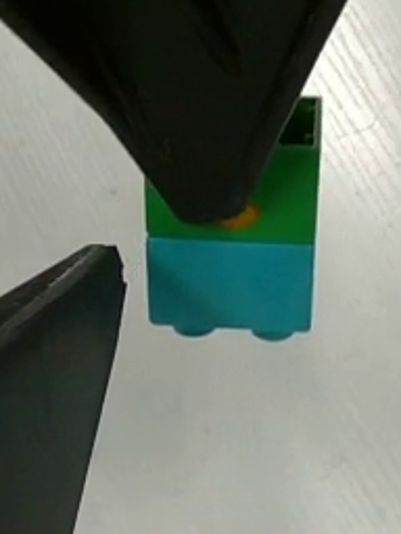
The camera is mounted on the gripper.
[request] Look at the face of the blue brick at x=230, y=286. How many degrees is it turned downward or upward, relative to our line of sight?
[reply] 33° downward
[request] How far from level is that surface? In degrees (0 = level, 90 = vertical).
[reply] 38°
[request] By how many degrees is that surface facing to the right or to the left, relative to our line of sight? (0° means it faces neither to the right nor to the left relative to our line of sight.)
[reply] 6° to the left
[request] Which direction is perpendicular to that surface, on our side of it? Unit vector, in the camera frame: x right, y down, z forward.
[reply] (-0.12, 0.52, -0.84)
